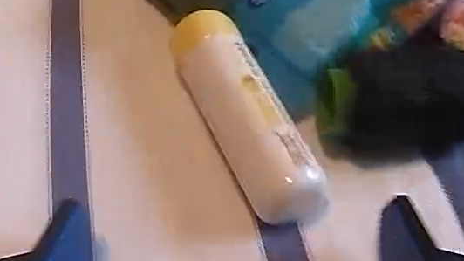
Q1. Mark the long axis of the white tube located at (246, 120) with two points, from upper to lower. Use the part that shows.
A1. (189, 14) and (303, 224)

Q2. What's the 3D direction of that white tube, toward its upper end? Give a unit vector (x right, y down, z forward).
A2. x=-0.40, y=-0.78, z=0.48

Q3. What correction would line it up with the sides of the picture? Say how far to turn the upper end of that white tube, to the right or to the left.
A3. Turn it 28° to the right

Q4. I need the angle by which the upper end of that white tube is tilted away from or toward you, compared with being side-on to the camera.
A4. 30° away from me

